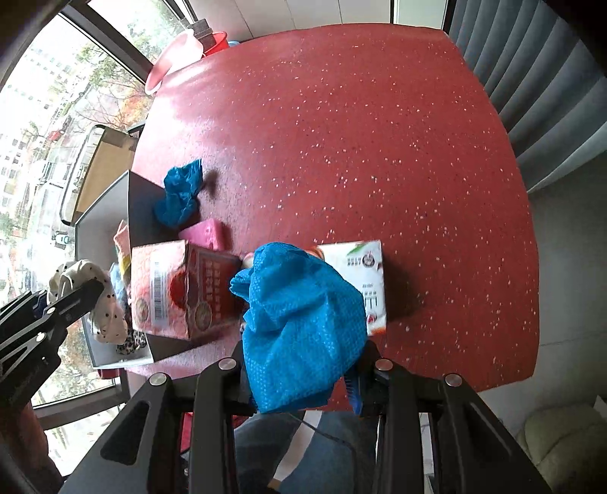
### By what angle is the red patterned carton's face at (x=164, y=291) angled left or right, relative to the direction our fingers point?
left by 11 deg

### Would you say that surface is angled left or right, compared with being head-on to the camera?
left

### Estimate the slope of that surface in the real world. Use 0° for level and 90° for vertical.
3 deg

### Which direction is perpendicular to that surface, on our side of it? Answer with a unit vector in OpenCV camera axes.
x=-0.17, y=-0.19, z=-0.97

